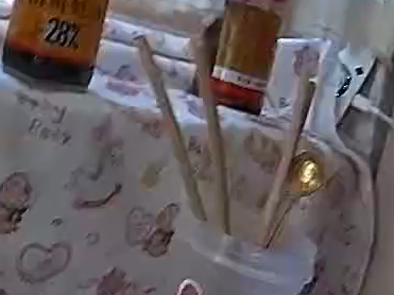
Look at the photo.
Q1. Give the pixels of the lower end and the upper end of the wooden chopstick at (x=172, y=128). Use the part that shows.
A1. (x=201, y=223) and (x=138, y=36)

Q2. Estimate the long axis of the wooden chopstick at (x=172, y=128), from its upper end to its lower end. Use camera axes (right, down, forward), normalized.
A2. x=0.27, y=0.83, z=0.49

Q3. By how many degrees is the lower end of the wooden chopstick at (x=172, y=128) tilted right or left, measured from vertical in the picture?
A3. Right by 19°.

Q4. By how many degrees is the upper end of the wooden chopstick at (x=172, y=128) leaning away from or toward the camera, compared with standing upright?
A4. Toward by 25°.

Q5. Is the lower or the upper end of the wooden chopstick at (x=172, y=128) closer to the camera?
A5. Upper.

